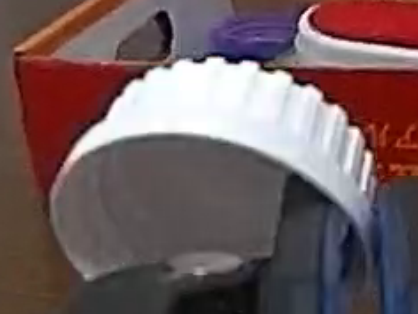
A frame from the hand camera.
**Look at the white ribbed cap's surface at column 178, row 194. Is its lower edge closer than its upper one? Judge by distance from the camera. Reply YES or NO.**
NO

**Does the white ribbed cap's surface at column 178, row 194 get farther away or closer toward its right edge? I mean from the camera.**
Closer.

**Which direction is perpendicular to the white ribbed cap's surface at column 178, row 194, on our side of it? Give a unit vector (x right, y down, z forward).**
[-0.40, 0.54, -0.75]

